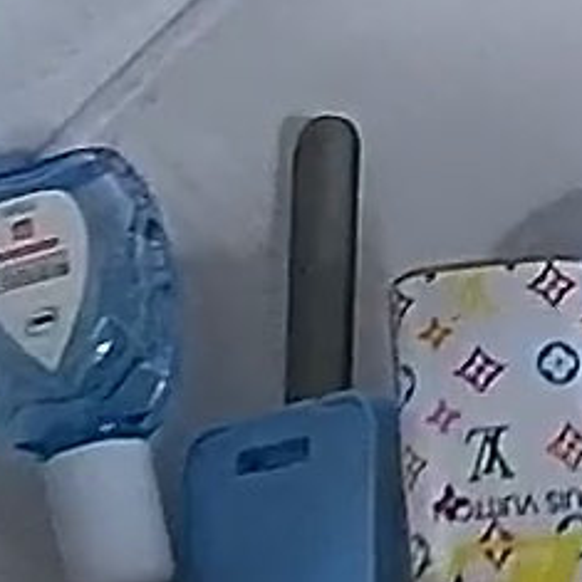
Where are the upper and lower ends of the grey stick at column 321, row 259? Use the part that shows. column 325, row 114 and column 319, row 403
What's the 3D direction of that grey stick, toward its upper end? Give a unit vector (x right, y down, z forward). [0.02, -0.96, 0.27]
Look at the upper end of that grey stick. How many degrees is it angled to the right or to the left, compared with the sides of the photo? 1° right
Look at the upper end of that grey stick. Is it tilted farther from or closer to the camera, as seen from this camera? farther
